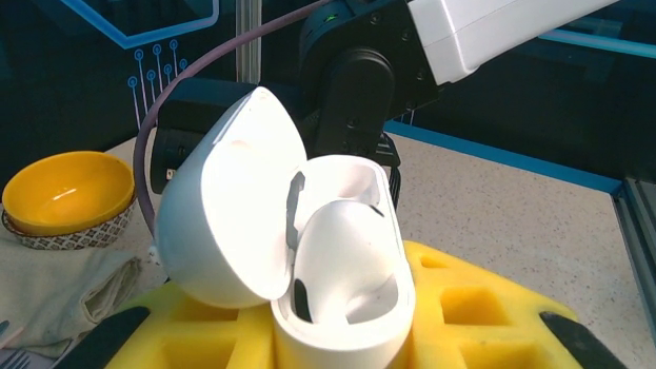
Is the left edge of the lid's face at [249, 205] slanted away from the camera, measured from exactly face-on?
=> no
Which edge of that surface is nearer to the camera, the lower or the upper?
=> lower
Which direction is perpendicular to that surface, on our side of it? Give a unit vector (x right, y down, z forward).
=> [0.87, -0.39, -0.30]
